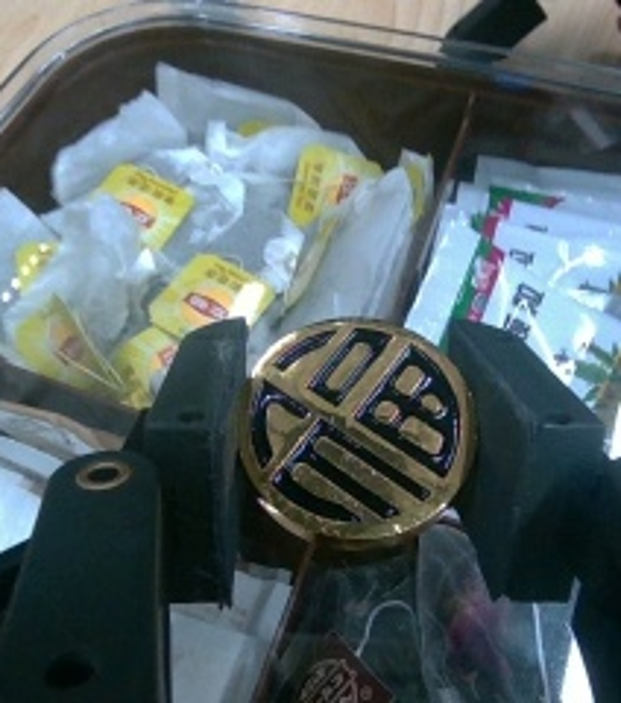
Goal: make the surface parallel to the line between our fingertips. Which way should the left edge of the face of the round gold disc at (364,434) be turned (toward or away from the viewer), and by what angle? turn it 3 degrees toward the viewer
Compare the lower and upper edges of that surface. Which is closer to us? the lower edge
